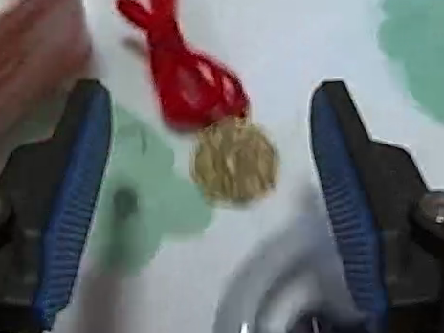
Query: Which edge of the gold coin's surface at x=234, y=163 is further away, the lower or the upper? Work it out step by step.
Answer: Normal (right, down, forward): (0.00, -0.25, -0.97)
Result: the upper edge
